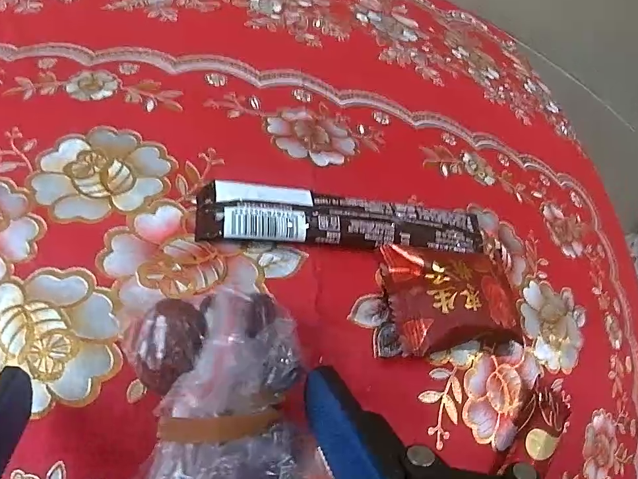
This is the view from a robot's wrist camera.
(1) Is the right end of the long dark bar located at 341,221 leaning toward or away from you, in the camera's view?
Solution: Away.
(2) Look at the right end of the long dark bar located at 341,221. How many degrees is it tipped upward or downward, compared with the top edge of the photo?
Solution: 5 degrees down.
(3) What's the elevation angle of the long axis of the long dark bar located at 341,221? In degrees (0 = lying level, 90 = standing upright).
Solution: 1 degree.
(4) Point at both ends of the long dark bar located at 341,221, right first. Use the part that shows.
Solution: 485,238 and 195,210
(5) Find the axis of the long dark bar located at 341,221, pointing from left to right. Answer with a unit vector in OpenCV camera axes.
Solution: x=0.93, y=0.06, z=0.37
